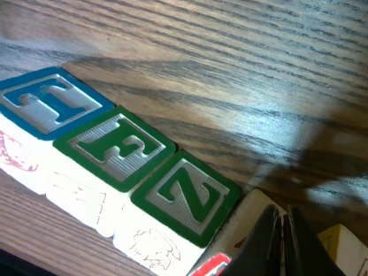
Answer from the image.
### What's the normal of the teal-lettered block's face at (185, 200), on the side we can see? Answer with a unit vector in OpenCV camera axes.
(0.27, -0.64, -0.72)

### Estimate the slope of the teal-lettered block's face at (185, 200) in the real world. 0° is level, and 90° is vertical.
88°

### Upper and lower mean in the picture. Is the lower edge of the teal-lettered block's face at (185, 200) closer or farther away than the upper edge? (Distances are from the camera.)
closer

